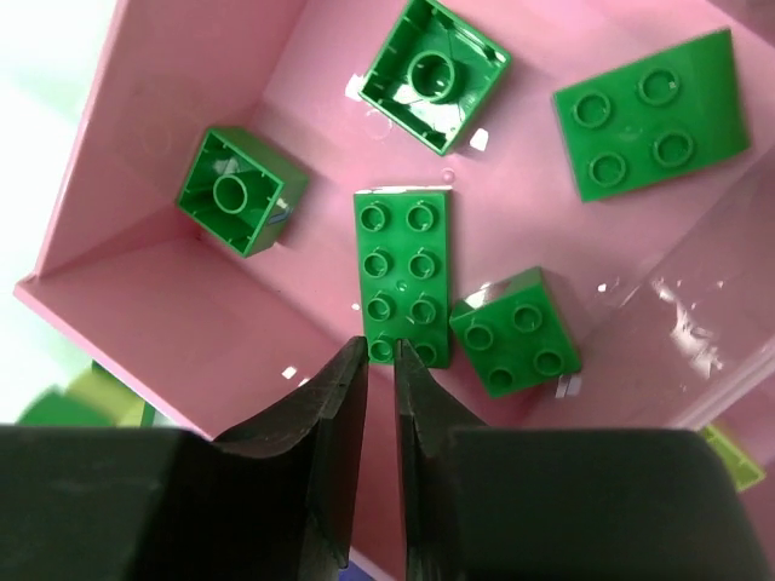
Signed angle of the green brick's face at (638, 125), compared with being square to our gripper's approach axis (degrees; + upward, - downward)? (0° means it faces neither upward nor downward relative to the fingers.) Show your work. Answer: Normal (right, down, forward): [-0.29, 0.29, -0.91]
Fingers: [0.02, -0.77, 0.64]
Result: 33
